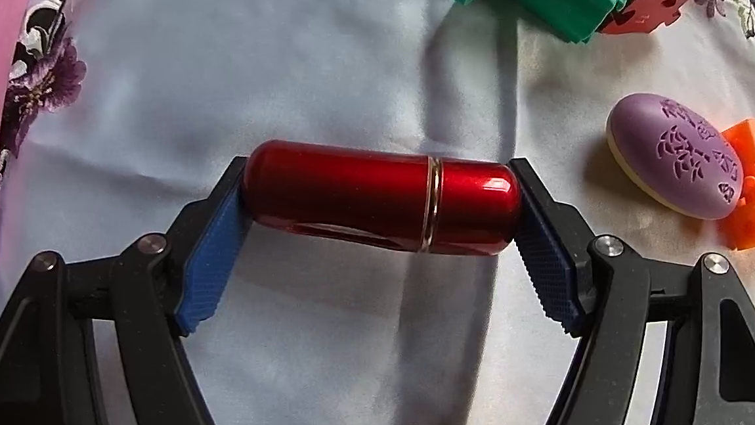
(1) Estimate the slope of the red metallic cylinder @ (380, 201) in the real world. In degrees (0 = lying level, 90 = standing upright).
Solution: 5 deg
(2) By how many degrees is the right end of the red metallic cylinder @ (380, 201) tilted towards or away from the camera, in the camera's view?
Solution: 2 deg towards the camera
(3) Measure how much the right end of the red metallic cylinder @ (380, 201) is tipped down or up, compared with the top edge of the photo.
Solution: 9 deg down
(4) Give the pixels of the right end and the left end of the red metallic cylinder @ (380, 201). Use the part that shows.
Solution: (519, 216) and (243, 173)
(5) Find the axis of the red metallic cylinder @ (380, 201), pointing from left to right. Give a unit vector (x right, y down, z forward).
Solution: (0.99, 0.16, -0.03)
